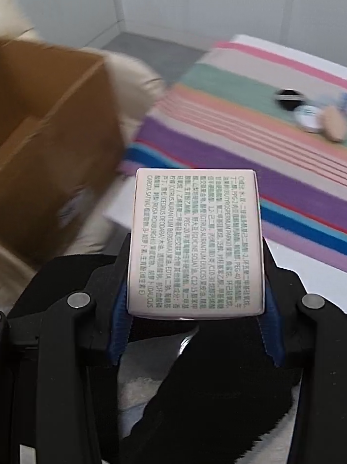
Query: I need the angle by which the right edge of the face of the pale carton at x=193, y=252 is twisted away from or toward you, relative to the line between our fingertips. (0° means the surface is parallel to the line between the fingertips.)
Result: Toward me by 2 deg.
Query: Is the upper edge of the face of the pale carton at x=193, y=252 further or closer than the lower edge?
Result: Further.
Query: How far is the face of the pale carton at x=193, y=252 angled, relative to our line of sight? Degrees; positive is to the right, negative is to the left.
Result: -2
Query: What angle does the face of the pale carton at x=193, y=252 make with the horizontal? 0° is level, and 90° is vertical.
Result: 4 deg.
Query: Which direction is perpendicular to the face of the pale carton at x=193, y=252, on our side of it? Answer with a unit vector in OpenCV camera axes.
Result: x=-0.09, y=-0.31, z=-0.95
